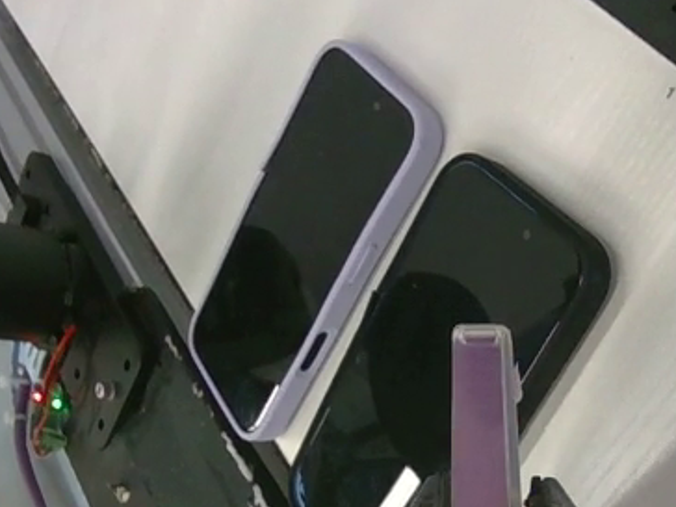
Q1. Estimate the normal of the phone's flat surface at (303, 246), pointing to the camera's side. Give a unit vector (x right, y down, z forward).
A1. (-0.77, -0.16, -0.62)

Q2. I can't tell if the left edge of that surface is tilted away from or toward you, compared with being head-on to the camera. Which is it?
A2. away

